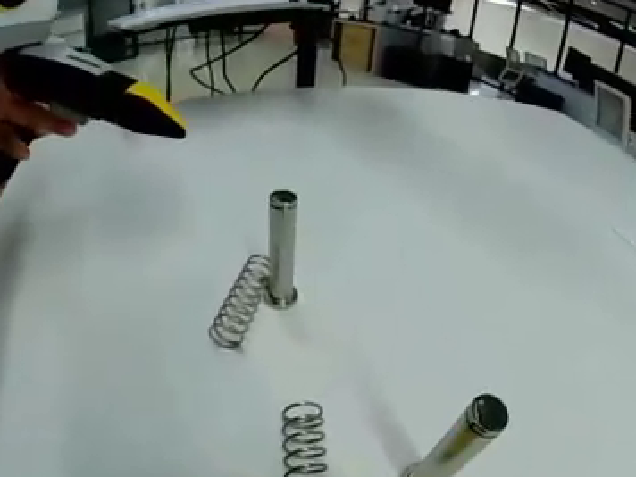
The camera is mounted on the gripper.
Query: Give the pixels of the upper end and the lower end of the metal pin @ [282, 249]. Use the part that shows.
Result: [283, 191] and [280, 308]
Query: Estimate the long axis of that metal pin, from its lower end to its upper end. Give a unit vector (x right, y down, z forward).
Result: (0.08, -0.80, -0.59)
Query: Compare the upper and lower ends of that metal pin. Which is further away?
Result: lower
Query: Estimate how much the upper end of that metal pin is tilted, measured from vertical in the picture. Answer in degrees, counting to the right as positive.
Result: 1
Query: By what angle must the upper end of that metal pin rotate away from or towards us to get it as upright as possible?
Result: turn it 2° away from us
